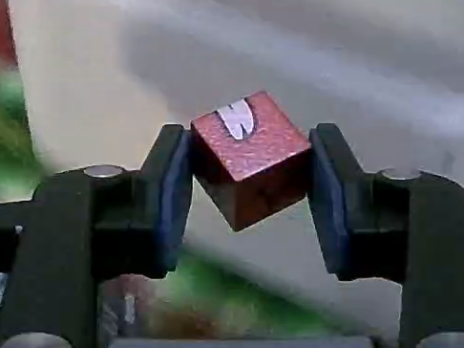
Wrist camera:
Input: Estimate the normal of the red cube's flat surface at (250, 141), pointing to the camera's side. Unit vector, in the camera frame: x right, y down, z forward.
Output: x=-0.06, y=-0.70, z=-0.71
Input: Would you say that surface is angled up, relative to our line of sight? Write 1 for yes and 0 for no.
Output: 1
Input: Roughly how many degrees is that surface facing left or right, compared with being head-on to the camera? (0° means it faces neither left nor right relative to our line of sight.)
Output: left by 4 deg
